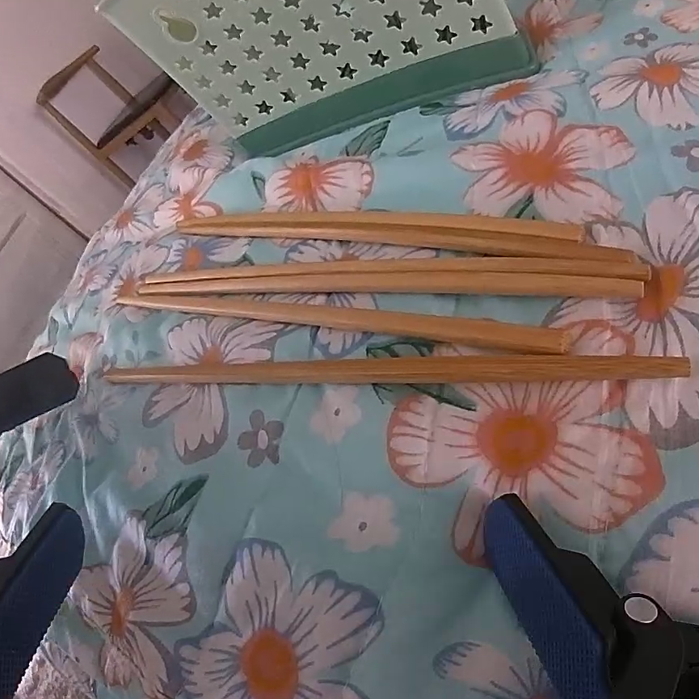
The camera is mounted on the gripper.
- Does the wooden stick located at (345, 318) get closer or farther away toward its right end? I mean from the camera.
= Closer
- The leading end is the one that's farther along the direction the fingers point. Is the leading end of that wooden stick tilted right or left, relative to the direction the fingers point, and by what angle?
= 44° left
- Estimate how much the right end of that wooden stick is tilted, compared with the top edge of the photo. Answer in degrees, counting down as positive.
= 6
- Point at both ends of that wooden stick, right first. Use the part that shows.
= (570, 345) and (118, 299)
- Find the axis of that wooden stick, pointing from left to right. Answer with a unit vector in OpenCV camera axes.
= [0.78, 0.12, -0.62]
